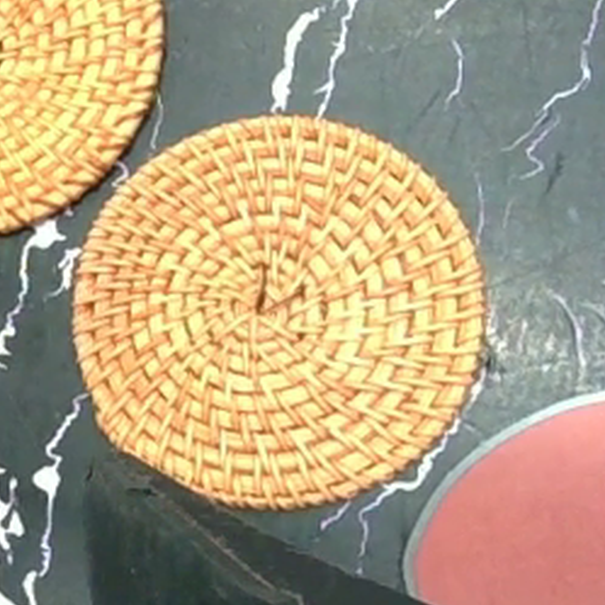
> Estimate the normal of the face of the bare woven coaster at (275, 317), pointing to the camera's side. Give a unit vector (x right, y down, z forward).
x=-0.03, y=-0.14, z=-0.99
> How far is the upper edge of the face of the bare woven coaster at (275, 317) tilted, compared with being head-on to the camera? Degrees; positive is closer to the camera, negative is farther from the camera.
-7
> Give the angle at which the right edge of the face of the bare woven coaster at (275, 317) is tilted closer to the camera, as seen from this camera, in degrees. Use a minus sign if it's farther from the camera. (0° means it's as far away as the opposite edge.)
3
